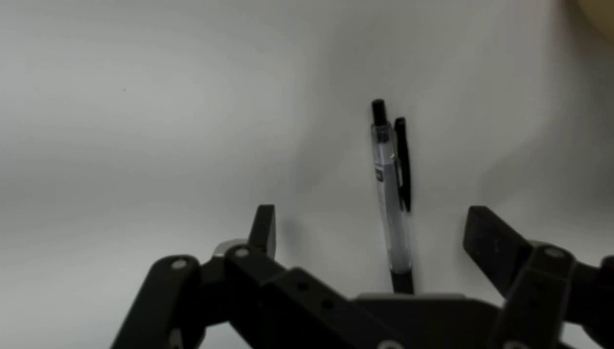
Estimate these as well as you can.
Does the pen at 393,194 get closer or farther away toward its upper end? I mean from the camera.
Closer.
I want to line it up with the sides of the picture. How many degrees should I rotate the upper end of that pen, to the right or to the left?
Turn it right by 5°.
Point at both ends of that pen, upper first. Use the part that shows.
385,98 and 402,293
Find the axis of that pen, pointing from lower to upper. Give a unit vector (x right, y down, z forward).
[-0.18, -0.88, -0.43]
